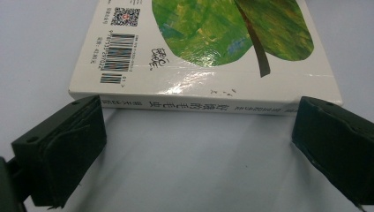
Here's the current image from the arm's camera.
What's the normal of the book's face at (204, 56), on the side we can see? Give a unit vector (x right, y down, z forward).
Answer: x=0.04, y=-0.40, z=-0.92
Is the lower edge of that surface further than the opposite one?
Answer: No
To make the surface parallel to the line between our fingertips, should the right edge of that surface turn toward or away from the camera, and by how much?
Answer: Turn it 2 degrees toward the camera
